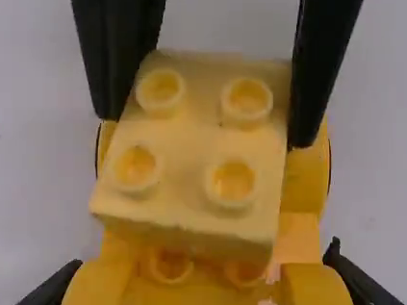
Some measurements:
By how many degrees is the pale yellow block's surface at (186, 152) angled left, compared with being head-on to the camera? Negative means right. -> 5
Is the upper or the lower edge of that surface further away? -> Upper
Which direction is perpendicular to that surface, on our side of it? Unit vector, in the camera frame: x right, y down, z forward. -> x=-0.03, y=-0.38, z=-0.92
